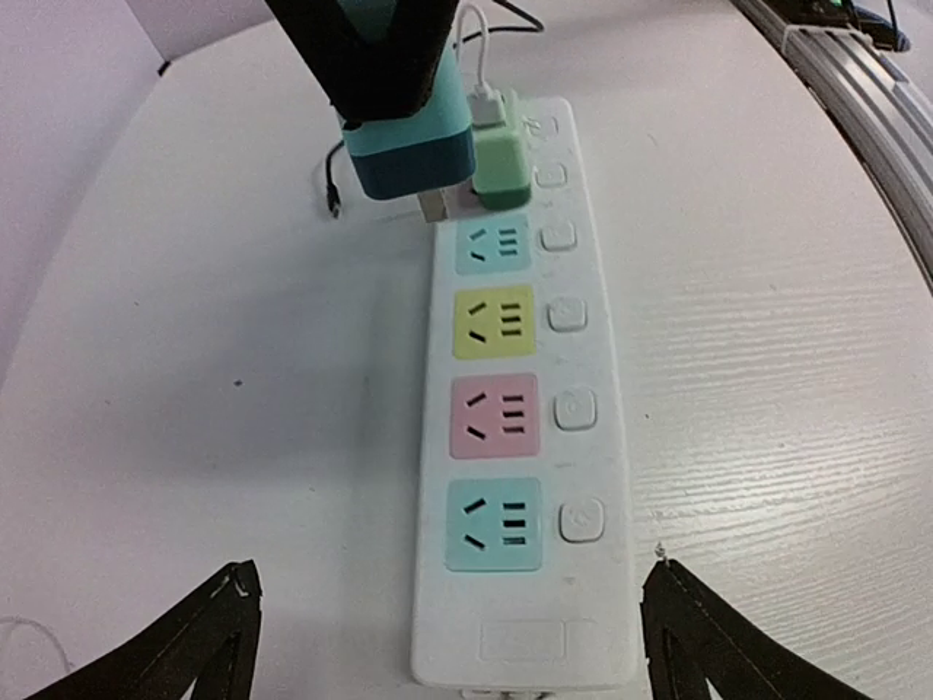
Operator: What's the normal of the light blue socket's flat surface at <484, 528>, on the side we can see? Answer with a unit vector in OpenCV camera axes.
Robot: x=-0.19, y=-0.46, z=-0.87
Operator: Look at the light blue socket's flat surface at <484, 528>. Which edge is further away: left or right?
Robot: Left.
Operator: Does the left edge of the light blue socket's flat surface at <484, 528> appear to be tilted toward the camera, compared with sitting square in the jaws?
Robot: No.
